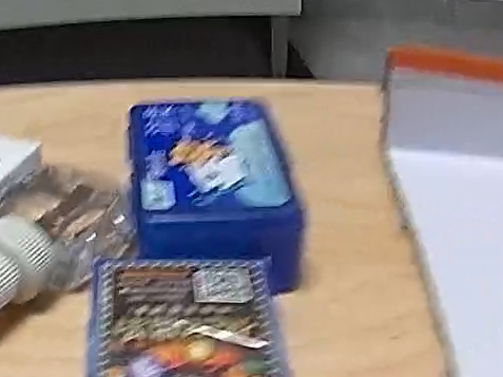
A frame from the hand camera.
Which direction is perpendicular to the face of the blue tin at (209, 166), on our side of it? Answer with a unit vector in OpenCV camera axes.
(0.03, -0.85, -0.53)
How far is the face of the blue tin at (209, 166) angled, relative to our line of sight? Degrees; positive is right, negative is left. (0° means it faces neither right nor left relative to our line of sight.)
0
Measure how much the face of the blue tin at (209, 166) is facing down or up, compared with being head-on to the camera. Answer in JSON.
{"direction": "up", "degrees": 59}
